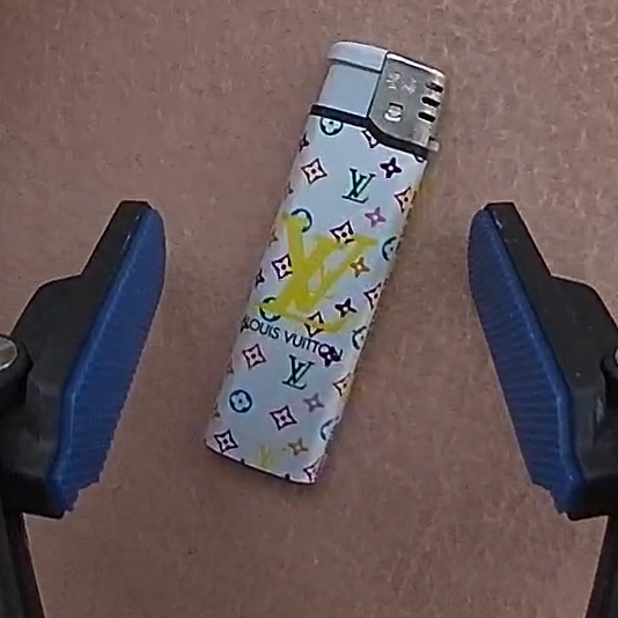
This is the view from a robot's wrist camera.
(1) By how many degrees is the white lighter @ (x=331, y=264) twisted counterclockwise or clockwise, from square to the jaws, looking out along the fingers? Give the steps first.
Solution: Ends: upper (x=399, y=54); lower (x=257, y=470)
Axis, lower to upper (right, down, forward): [0.32, -0.94, -0.14]
Fingers: [0.00, -0.60, 0.80]
Result: 21 degrees clockwise
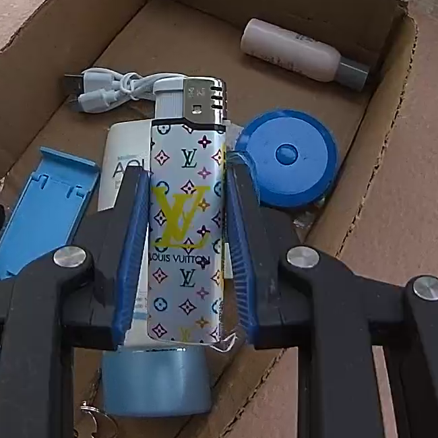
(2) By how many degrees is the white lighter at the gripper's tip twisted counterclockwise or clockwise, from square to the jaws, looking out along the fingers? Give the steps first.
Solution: Ends: upper (x=189, y=76); lower (x=182, y=343)
Axis, lower to upper (right, down, forward): [0.02, -0.99, -0.11]
Fingers: [-0.07, -0.58, 0.81]
Result: 2 degrees clockwise
